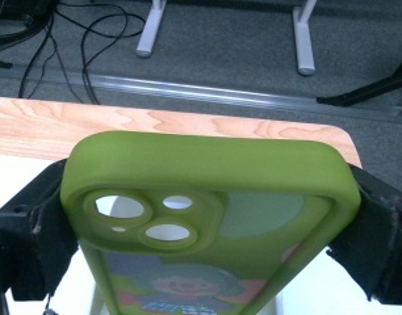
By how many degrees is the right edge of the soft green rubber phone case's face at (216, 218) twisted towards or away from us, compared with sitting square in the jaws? 1 degree towards.
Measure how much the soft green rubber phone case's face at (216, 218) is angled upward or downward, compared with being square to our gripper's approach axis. 28 degrees down.
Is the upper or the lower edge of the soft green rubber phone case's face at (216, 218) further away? Lower.
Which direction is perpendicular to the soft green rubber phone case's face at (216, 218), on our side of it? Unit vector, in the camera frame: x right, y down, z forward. x=0.06, y=0.72, z=-0.70
